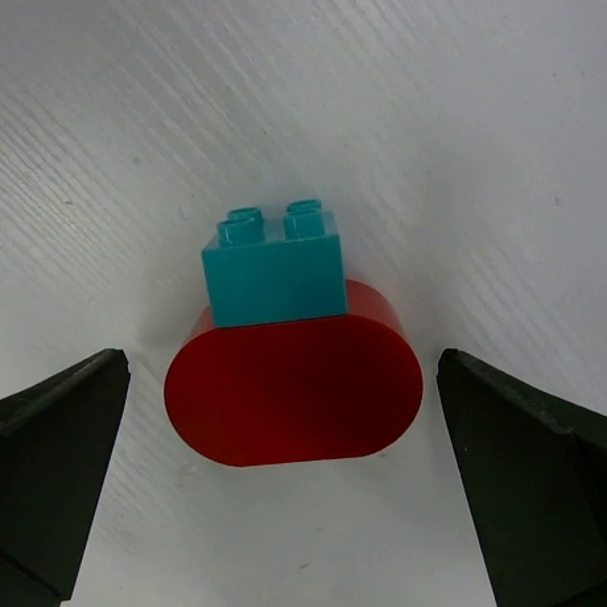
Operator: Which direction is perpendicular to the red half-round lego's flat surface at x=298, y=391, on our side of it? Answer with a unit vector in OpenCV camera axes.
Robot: (-0.02, 0.33, -0.94)
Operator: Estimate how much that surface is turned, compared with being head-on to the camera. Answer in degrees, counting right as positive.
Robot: -2
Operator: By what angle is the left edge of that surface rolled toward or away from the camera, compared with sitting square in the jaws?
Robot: 3° away
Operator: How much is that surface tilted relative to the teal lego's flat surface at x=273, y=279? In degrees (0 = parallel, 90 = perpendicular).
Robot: 2°
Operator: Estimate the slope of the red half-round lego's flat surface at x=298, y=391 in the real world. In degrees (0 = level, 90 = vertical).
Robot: 1°
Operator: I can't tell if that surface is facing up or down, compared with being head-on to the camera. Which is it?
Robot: down
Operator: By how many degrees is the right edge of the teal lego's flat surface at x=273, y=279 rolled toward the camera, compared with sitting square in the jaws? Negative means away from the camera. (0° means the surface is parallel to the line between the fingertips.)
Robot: 3
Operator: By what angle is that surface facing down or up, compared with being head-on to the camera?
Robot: 14° down
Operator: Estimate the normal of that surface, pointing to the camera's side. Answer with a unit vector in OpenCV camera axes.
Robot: (-0.02, 0.29, -0.96)
